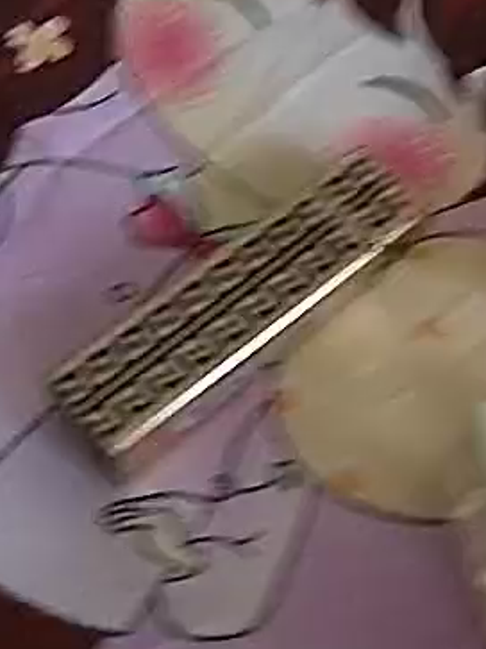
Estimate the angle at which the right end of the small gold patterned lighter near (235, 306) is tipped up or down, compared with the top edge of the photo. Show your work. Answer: Ends: right (395, 180); left (75, 431)
Result: 38° up.
